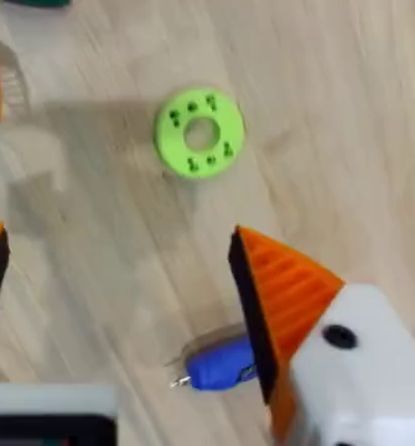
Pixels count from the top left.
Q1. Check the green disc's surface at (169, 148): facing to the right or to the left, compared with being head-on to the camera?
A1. Right

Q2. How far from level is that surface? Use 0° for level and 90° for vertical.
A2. 2°

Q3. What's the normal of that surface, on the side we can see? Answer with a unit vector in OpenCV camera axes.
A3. (0.33, 0.23, -0.91)

